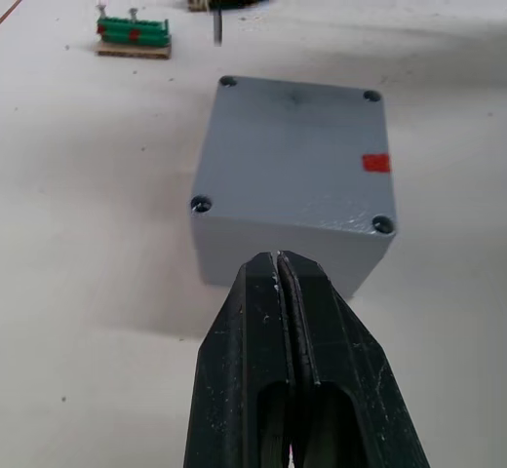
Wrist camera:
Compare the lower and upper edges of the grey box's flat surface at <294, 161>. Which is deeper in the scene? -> upper
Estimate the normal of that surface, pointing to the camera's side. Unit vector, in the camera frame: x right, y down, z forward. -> [0.07, -0.54, -0.84]
